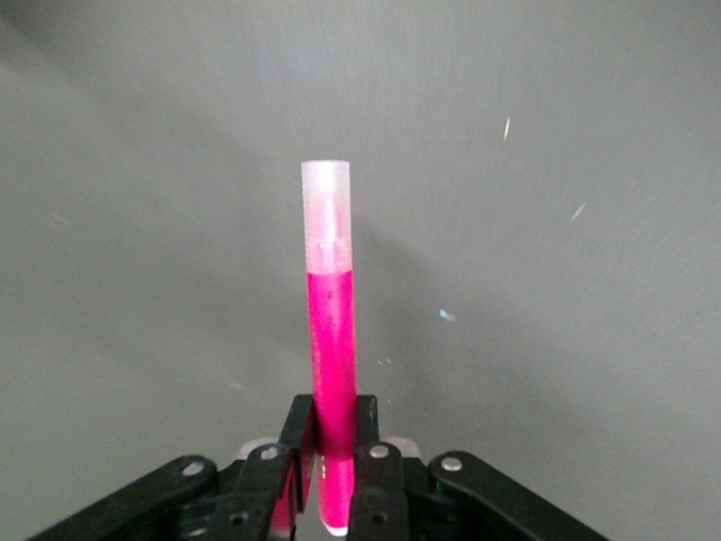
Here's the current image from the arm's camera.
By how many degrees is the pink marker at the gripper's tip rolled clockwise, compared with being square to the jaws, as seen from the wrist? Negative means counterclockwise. 0
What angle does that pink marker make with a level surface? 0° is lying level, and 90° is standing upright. 2 deg
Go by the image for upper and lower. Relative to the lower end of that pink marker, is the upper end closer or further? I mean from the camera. closer
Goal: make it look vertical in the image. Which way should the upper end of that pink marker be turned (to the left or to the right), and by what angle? turn it 2 deg right
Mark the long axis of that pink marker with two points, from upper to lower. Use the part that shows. (327, 160) and (339, 536)
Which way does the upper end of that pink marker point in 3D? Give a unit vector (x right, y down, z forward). x=-0.02, y=-0.99, z=-0.14
